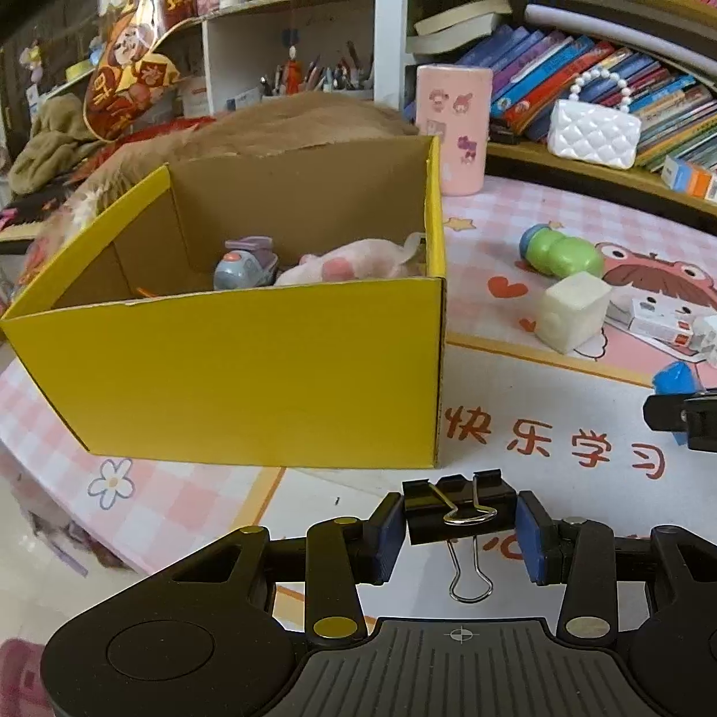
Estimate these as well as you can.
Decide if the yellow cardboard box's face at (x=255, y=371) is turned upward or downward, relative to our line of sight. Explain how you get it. Normal (right, down, forward): [-0.10, 0.69, -0.71]
Result: Down.
